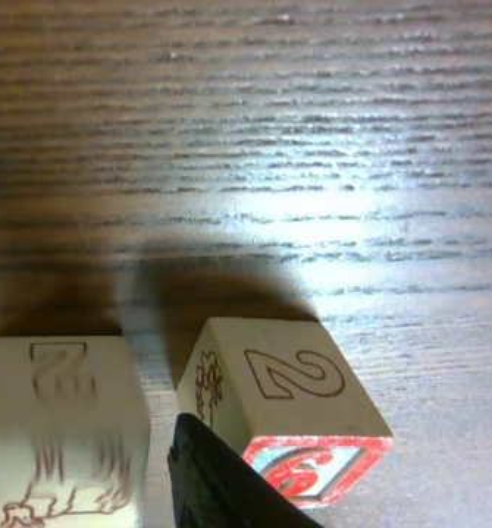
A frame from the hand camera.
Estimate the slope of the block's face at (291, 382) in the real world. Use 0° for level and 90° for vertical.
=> 90 degrees.
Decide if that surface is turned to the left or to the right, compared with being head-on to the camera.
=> Right.
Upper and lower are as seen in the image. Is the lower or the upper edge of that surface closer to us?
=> Lower.
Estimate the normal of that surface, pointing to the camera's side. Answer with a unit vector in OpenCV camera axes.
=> x=0.27, y=-0.78, z=-0.57
